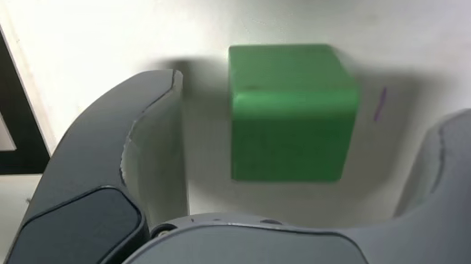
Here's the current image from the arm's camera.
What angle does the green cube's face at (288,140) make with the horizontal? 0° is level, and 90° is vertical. 0°
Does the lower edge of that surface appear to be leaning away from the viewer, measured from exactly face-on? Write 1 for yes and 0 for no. 1
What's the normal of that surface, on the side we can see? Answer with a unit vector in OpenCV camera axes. [0.04, 0.59, -0.81]
